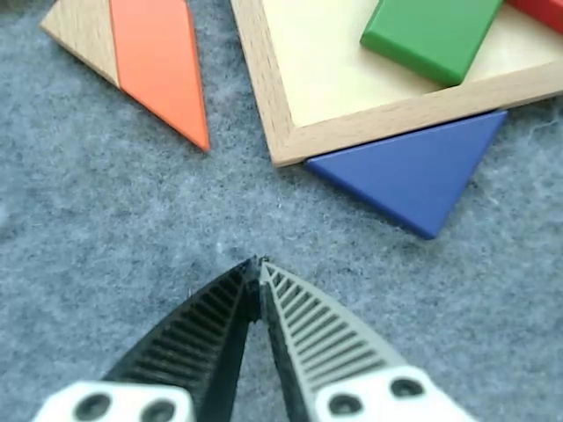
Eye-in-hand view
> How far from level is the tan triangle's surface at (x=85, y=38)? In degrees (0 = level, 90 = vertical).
1°.
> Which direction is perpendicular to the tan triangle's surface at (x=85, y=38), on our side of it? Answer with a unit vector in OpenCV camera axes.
x=-0.03, y=-0.03, z=-1.00
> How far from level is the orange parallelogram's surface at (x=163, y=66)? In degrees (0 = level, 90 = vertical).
1°.
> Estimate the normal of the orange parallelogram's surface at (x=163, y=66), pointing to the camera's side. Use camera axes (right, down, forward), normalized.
x=-0.02, y=-0.03, z=-1.00
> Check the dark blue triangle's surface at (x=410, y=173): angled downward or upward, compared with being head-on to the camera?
Upward.
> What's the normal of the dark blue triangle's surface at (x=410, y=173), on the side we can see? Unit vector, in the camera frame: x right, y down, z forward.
x=-0.03, y=-0.08, z=-1.00
